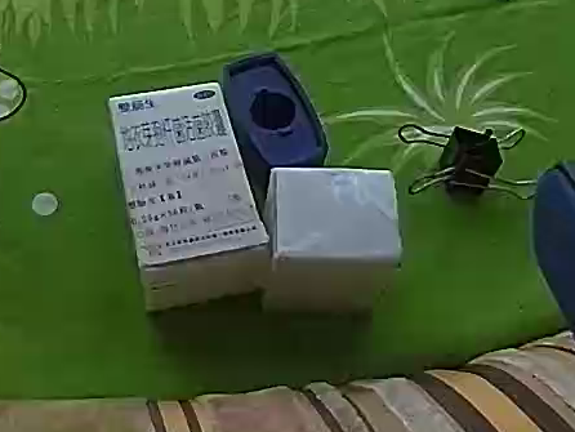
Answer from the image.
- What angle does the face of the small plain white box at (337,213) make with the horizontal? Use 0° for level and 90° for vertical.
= 2°.
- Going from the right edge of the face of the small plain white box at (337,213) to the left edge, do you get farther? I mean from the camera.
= No.
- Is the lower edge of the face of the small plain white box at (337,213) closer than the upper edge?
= Yes.
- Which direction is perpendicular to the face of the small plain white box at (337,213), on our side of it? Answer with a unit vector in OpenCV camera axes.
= (0.11, -0.45, -0.89)
